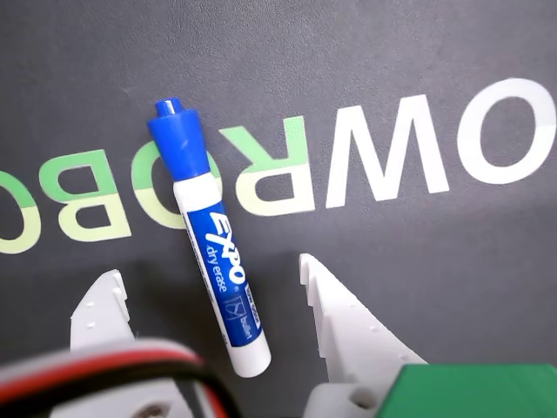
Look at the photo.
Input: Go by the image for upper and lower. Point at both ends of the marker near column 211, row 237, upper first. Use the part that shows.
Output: column 164, row 100 and column 257, row 375
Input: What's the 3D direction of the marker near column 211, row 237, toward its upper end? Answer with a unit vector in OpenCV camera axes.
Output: x=-0.25, y=-0.93, z=-0.26
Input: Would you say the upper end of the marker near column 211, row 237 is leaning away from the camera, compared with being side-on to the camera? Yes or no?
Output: no
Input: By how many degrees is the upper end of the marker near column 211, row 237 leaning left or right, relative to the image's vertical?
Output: 19 deg left
